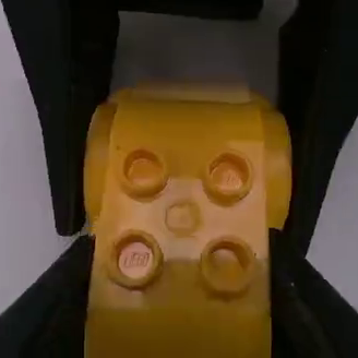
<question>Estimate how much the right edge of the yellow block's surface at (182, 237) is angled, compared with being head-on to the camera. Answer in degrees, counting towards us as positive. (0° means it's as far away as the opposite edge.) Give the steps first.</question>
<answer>Normal (right, down, forward): x=0.00, y=-0.28, z=-0.96
Result: 0</answer>
